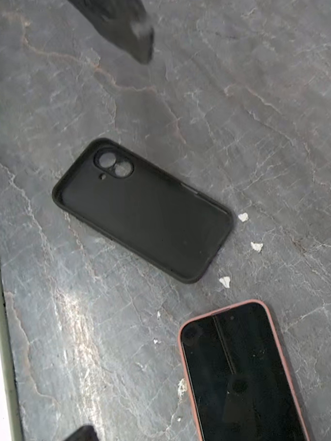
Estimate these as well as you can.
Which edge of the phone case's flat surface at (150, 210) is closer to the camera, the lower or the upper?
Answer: The lower edge.
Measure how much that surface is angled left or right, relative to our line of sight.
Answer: 13 degrees left.
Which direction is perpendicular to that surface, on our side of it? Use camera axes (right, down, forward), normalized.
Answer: x=-0.17, y=-0.45, z=-0.88
